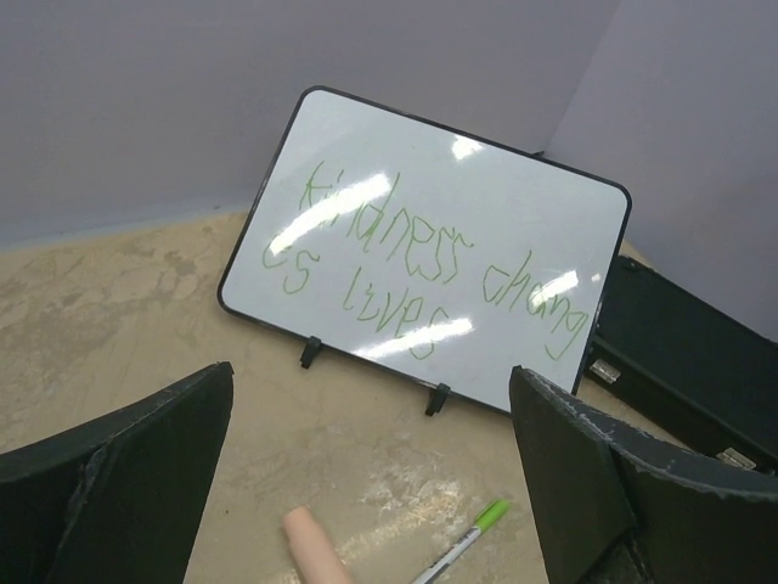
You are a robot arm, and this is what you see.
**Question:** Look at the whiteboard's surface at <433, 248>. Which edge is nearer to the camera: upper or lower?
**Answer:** the lower edge

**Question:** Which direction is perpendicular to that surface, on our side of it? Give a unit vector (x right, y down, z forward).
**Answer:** (-0.03, -0.16, -0.99)

